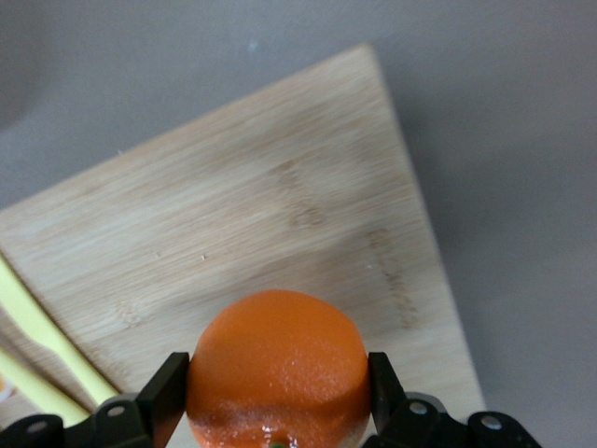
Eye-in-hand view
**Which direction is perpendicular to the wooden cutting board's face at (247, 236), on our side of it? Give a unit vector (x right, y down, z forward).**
x=-0.04, y=0.38, z=-0.92

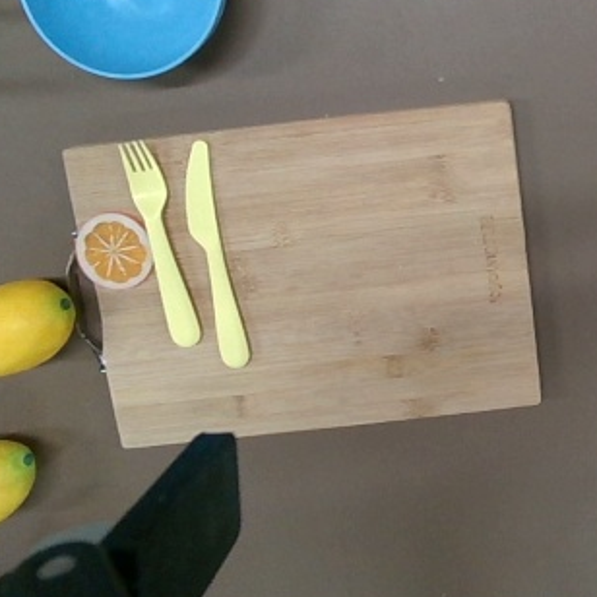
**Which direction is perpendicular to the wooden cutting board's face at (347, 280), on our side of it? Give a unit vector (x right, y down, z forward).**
x=-0.23, y=0.32, z=-0.92

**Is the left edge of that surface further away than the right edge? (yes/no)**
yes

